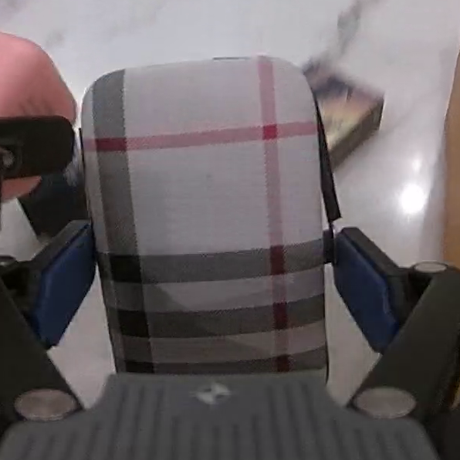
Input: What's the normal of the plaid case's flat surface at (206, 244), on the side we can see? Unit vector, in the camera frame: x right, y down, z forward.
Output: (0.02, 0.17, -0.99)
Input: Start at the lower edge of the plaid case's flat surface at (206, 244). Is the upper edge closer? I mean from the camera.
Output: Yes.
